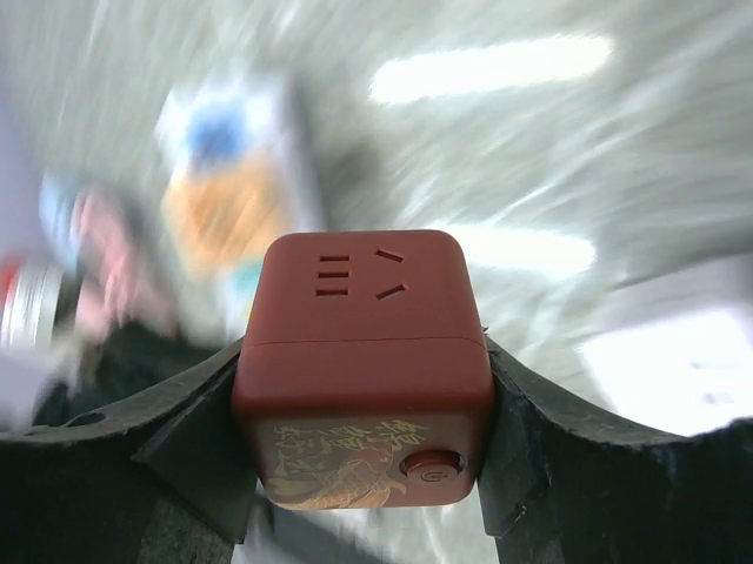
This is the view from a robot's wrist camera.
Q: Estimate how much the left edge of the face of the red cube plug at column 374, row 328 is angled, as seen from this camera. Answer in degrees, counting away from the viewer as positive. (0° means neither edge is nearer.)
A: 1
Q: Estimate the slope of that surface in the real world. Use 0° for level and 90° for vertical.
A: 76 degrees.
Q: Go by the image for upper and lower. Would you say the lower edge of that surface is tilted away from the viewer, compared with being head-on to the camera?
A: Nope.
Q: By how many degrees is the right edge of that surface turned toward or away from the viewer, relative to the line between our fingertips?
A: 0 degrees.
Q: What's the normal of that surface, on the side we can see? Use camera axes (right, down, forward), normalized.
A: x=-0.01, y=-0.72, z=-0.70
